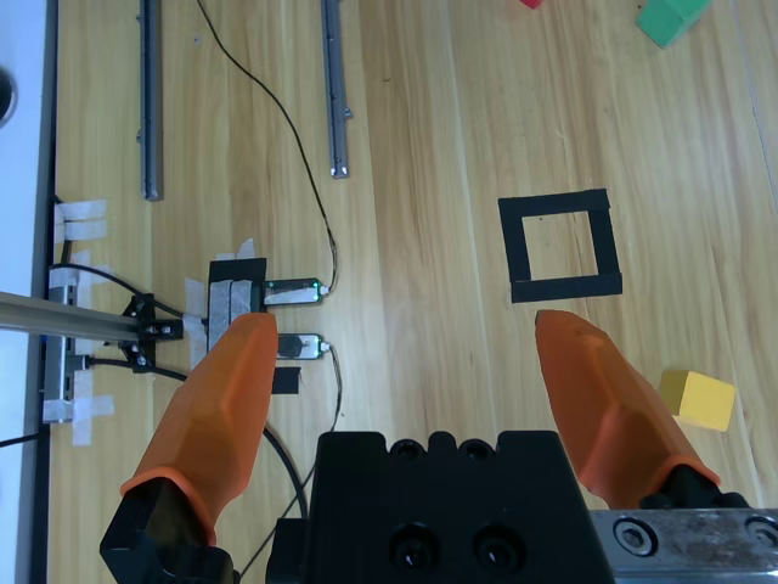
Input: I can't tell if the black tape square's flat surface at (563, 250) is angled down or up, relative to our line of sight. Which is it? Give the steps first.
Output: Normal (right, down, forward): x=-0.06, y=-0.17, z=-0.98
Result: Up.
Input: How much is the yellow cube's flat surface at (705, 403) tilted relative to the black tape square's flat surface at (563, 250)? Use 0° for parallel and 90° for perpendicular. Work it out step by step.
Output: Normal (right, down, forward): x=-0.05, y=-0.16, z=-0.99
Other normal: x=-0.06, y=-0.17, z=-0.98
Result: 1°.
